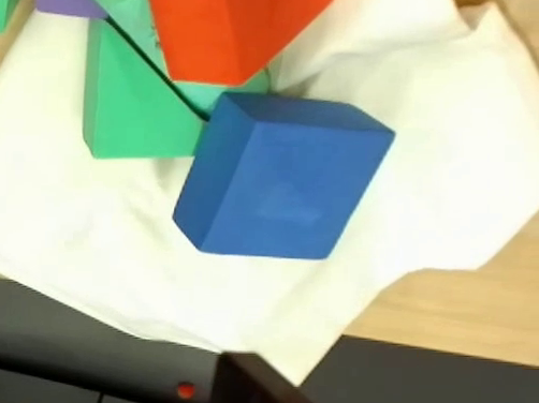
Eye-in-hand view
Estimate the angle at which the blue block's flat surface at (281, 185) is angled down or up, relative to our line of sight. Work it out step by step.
Normal (right, down, forward): [0.27, 0.56, -0.78]
Result: 35° down.
